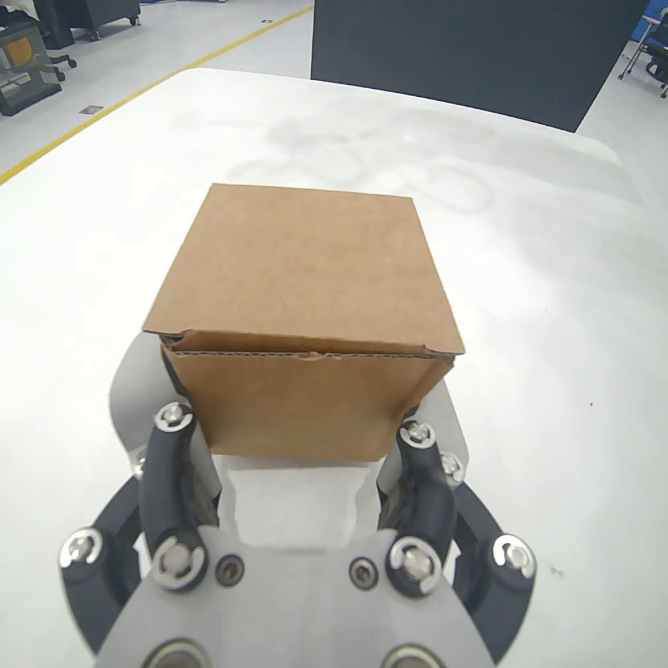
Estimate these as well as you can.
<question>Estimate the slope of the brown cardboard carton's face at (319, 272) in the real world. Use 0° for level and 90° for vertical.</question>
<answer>4 deg</answer>
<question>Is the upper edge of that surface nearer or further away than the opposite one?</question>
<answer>further away</answer>
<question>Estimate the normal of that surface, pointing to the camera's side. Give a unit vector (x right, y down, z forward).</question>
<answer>(0.13, -0.64, -0.76)</answer>
